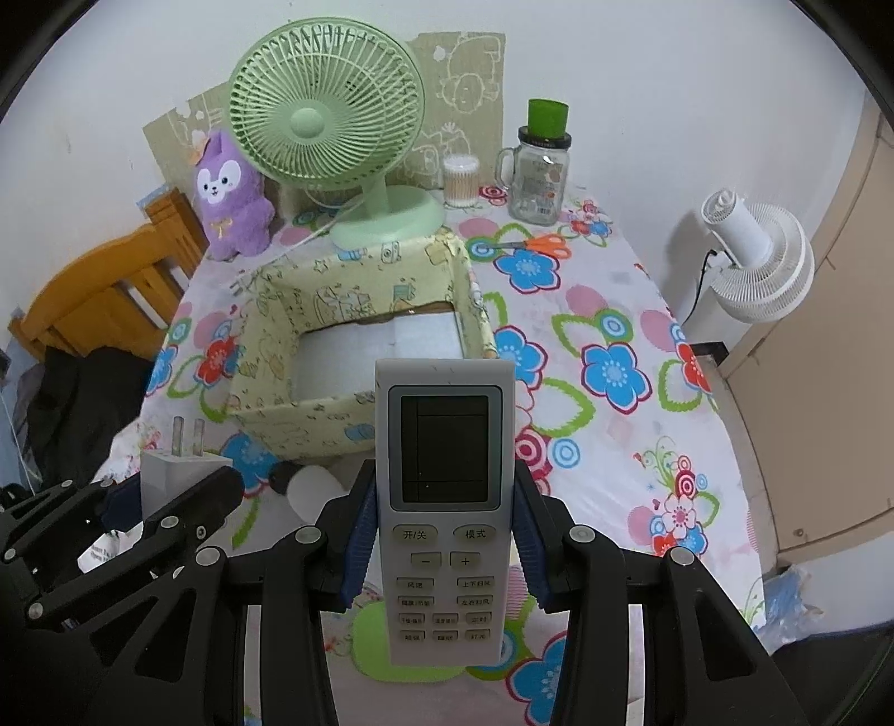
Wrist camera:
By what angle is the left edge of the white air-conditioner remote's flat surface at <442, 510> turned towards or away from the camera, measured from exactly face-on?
0 deg
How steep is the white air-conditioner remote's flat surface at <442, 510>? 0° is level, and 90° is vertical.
29 deg
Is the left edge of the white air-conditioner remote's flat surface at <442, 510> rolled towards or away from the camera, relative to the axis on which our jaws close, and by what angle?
0 deg
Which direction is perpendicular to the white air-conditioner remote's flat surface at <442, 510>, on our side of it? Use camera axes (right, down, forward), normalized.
(0.01, -0.09, -1.00)
